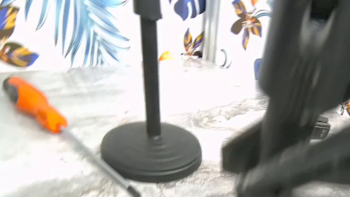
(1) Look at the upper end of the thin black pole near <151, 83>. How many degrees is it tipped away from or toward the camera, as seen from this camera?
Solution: toward by 22°
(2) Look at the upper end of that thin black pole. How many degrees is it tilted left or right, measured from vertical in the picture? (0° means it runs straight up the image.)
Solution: left by 3°
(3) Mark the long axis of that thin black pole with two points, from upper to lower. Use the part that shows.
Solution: <147, 17> and <154, 139>
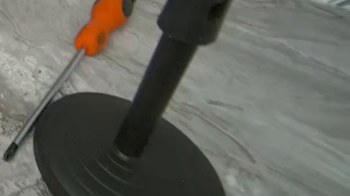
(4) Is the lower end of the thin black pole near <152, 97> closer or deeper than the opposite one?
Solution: deeper
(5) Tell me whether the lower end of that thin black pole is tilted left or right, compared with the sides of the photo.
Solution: left
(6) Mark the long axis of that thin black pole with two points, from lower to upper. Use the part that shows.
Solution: <123, 153> and <181, 39>
